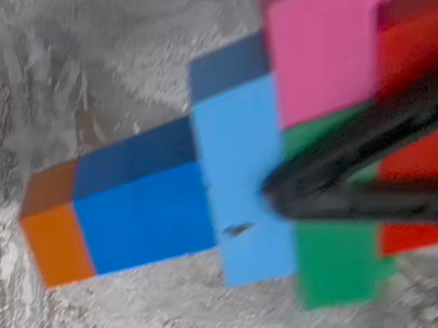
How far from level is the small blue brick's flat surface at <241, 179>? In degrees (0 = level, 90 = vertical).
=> 51°
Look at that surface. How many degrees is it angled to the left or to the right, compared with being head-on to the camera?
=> right by 12°
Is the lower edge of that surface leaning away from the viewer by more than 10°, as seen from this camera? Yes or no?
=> yes
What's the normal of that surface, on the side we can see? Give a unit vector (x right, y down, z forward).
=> [0.16, 0.41, -0.90]
